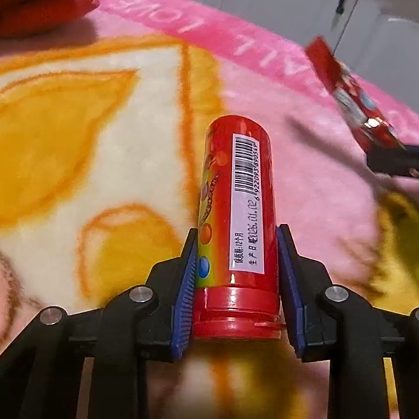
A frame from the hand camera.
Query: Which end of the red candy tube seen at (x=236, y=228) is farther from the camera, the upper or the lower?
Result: Upper.
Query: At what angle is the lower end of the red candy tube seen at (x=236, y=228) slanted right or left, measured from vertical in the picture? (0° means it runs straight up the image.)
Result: 1° left.
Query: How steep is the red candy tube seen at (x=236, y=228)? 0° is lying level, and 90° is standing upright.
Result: 6°.
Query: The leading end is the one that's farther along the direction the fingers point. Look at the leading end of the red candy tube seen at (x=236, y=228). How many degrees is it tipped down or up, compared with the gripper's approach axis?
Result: 39° up.
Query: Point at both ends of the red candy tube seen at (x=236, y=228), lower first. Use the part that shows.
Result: (x=234, y=339) and (x=238, y=115)
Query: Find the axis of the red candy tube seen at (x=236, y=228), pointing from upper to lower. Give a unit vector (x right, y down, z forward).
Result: x=-0.07, y=0.88, z=-0.47
